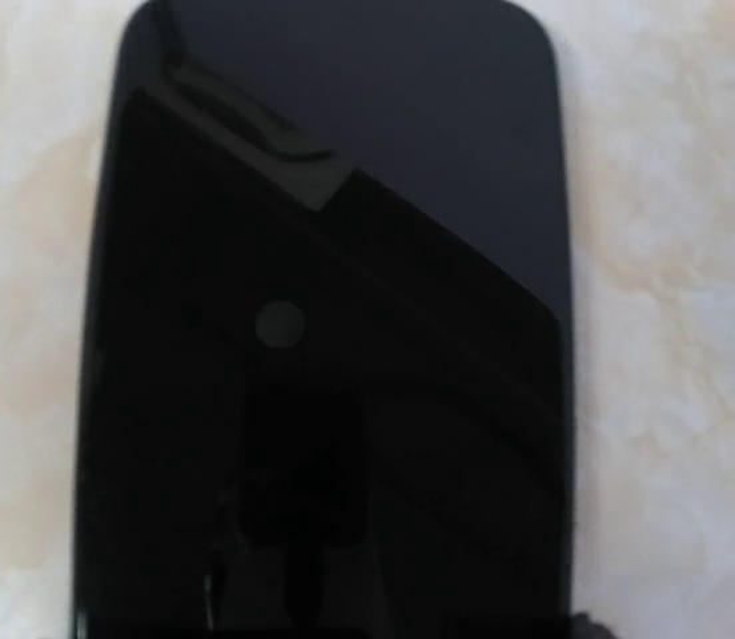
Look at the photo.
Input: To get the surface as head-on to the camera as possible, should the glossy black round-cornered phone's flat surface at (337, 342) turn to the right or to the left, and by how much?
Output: turn it to the left by 1 degree
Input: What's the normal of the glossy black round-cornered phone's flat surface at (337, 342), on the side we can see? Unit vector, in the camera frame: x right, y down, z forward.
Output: x=0.07, y=-0.16, z=-0.98
